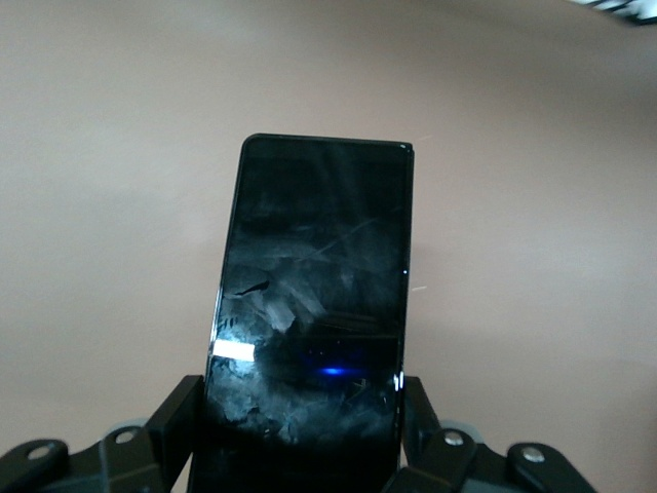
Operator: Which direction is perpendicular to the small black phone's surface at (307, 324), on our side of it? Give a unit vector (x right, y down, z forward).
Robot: [-0.04, -0.25, -0.97]
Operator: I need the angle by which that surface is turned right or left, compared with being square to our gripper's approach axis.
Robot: left by 2 degrees
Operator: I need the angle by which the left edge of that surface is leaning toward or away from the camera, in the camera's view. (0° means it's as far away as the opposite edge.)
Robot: away from the camera by 5 degrees
